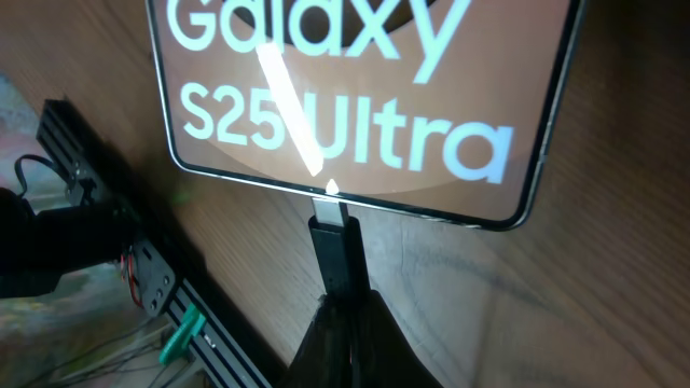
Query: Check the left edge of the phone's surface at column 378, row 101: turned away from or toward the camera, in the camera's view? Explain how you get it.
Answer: Normal (right, down, forward): x=-0.28, y=0.34, z=-0.90
Result: away from the camera
